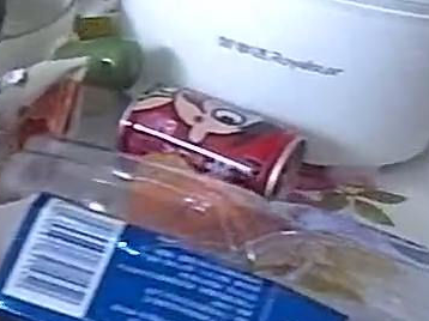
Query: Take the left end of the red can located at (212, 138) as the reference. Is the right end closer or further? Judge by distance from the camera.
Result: Closer.
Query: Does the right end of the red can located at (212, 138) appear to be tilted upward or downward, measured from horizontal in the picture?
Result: Down.
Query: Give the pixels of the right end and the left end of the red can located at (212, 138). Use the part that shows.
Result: (298, 172) and (125, 106)
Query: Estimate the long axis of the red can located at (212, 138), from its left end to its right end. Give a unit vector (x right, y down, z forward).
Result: x=0.88, y=0.36, z=-0.30
